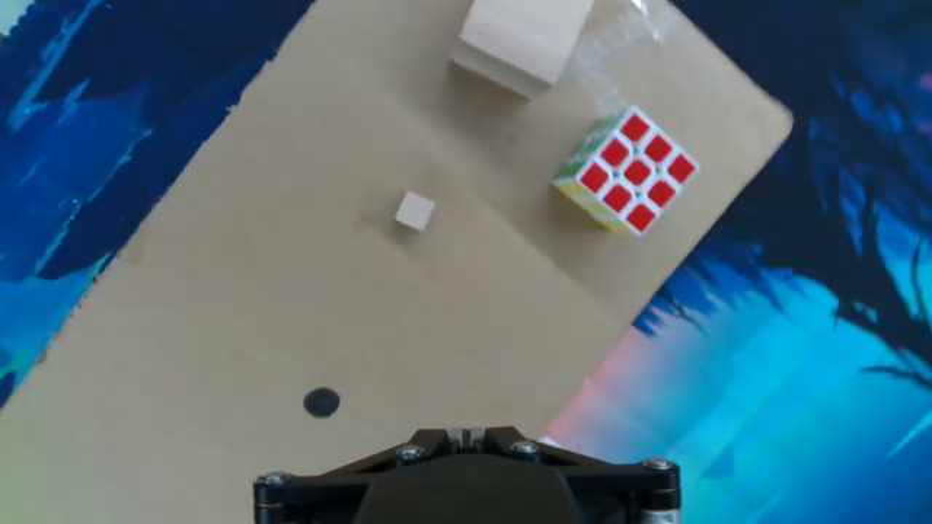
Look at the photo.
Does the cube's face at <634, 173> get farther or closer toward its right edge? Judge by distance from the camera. farther
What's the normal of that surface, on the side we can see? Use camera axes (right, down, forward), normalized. [0.12, 0.09, -0.99]
